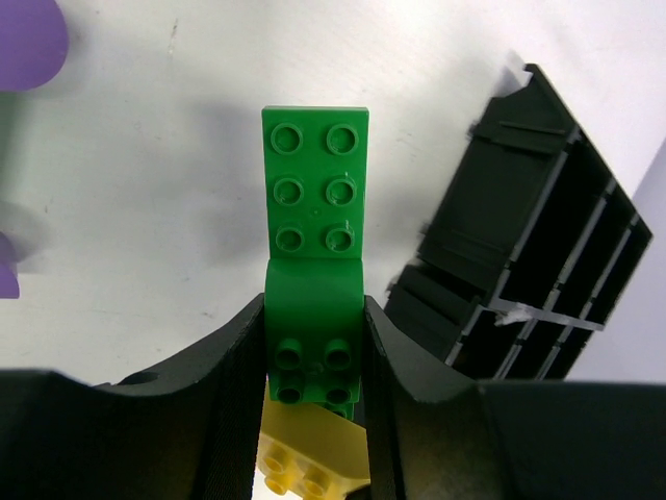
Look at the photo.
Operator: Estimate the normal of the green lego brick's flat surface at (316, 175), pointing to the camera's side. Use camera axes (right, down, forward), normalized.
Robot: x=0.04, y=0.43, z=-0.90
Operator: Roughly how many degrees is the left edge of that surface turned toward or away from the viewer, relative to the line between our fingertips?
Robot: 3° toward
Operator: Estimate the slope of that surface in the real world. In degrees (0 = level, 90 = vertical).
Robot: 34°
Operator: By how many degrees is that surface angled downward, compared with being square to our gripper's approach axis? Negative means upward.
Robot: -25
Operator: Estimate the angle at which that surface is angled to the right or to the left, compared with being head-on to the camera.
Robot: 0°
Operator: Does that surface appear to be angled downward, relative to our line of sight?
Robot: Yes
